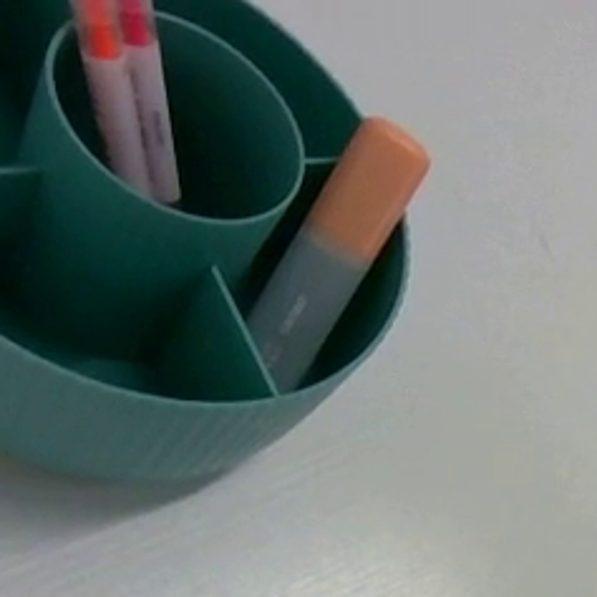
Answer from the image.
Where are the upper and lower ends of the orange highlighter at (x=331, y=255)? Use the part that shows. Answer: (x=401, y=127) and (x=263, y=380)
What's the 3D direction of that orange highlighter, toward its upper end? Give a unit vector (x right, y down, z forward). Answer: (0.48, -0.86, -0.18)
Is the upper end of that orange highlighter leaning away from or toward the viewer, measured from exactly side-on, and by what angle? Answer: 8 degrees toward
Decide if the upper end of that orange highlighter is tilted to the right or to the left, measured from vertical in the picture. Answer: right
